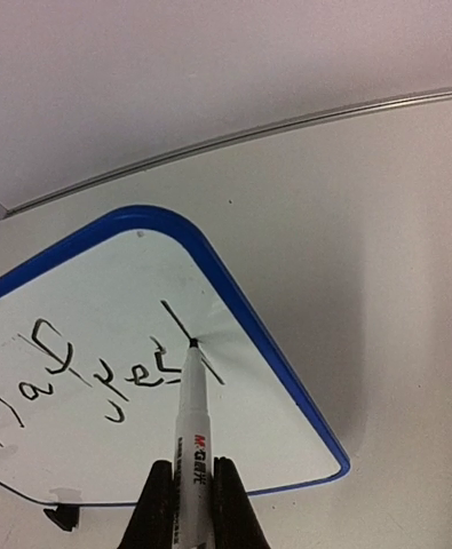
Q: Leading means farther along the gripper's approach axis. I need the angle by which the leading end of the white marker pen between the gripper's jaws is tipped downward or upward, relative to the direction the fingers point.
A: 4° downward
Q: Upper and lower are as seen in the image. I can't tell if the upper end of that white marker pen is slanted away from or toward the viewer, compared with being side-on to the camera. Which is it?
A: away from the viewer
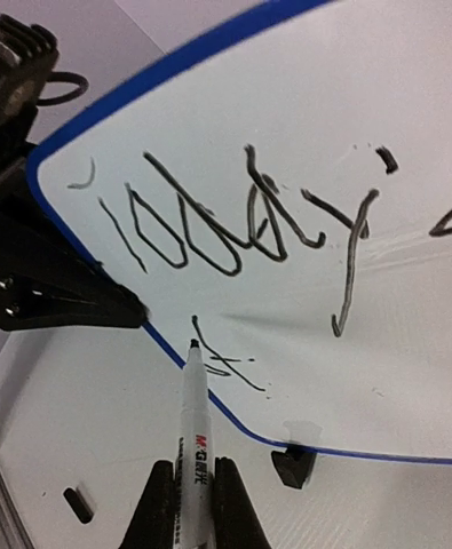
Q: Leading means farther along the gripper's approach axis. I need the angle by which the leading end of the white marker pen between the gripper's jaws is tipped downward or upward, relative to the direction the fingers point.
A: 2° upward
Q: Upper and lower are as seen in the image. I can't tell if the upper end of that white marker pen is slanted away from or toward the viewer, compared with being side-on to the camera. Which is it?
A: away from the viewer
